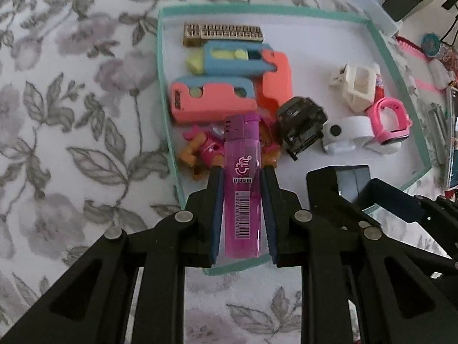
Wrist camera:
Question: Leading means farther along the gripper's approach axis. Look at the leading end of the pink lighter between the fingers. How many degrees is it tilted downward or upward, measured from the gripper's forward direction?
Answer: up by 63°

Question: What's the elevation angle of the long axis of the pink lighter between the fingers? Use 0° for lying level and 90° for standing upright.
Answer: 9°

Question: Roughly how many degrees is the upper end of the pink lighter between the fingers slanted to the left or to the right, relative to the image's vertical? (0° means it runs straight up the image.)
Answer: left by 1°

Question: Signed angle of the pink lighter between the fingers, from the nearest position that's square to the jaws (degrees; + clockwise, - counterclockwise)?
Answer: -1

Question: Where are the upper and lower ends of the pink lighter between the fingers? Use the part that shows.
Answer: (241, 114) and (242, 258)

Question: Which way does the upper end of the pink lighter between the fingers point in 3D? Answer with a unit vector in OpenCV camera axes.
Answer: (-0.01, -1.00, -0.05)

